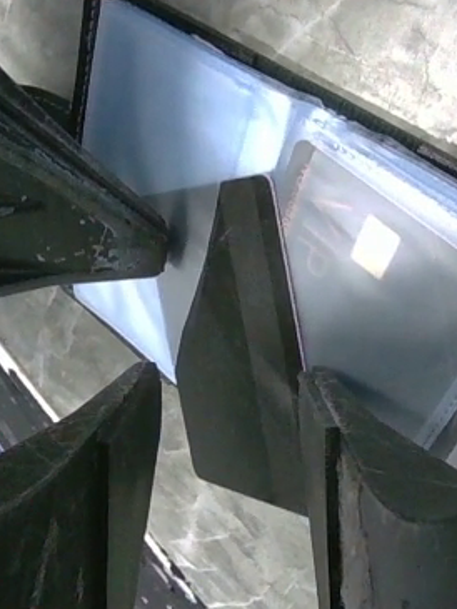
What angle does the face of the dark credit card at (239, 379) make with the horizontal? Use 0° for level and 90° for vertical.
4°.

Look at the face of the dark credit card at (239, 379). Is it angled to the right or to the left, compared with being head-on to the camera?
Left.

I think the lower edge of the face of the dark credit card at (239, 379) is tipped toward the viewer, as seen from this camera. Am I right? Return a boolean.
False

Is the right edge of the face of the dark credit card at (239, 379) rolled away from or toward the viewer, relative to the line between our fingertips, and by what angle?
42° toward.

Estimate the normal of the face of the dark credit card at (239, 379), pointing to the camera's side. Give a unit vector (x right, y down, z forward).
[-0.69, 0.35, -0.63]

